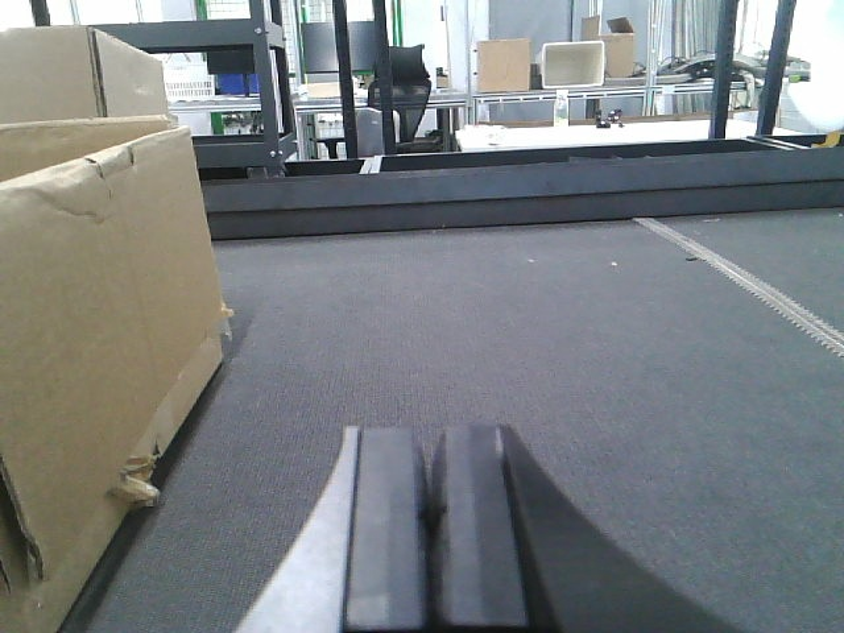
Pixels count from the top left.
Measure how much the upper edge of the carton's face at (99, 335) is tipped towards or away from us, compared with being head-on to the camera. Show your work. Normal (right, down, forward): [1.00, -0.05, 0.02]
Result: 5 deg away.
